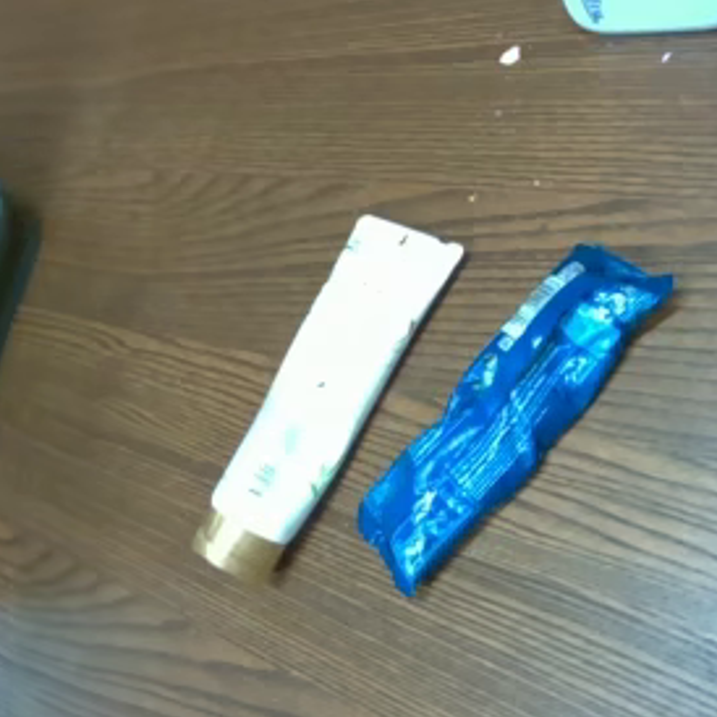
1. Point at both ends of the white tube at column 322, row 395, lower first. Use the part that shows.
column 225, row 571 and column 416, row 222
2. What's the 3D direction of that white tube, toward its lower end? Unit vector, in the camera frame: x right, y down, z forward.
x=-0.47, y=0.87, z=-0.18
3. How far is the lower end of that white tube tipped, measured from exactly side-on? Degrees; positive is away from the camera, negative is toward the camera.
-7
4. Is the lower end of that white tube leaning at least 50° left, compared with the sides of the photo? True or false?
False.
